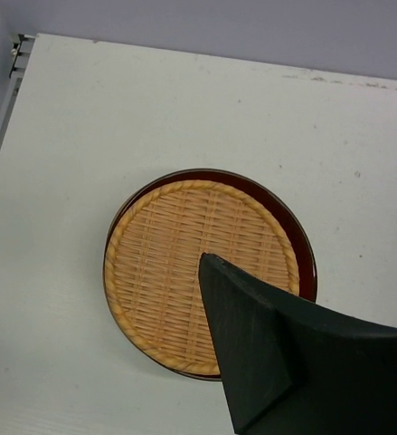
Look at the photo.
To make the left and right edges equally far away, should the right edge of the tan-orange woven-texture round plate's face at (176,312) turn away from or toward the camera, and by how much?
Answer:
Turn it 8 degrees toward the camera.
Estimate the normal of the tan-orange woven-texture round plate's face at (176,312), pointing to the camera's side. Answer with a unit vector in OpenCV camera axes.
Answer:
[0.20, -0.28, -0.94]
